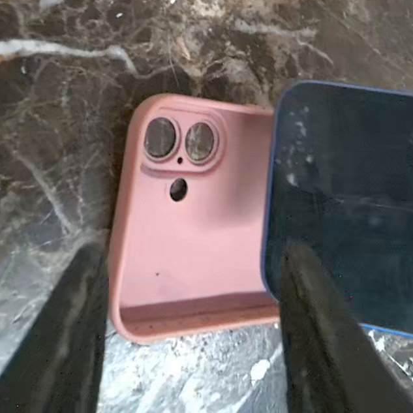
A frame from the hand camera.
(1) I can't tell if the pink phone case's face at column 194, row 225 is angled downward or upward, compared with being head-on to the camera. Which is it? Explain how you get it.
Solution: Normal (right, down, forward): x=0.55, y=0.20, z=-0.81
Result: down
